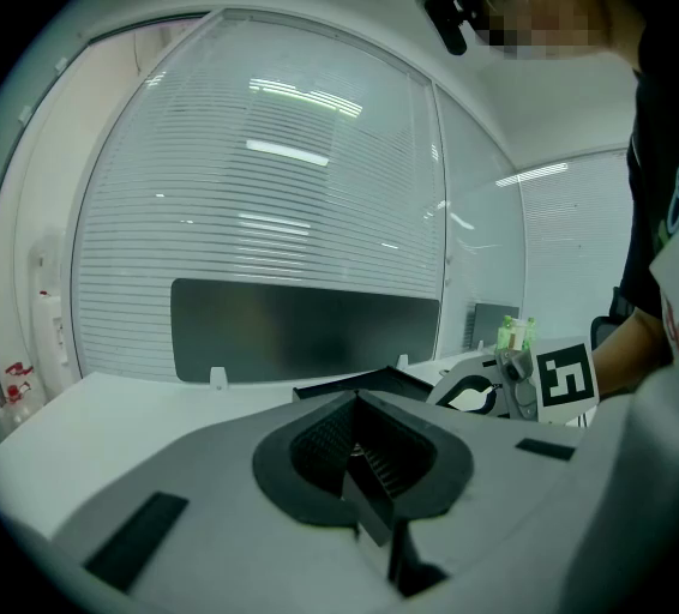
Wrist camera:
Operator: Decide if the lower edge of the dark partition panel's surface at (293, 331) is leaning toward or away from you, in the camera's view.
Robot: Away
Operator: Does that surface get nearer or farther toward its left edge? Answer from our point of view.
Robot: Nearer
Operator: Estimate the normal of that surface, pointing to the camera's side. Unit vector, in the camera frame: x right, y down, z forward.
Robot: [0.38, 0.13, -0.92]
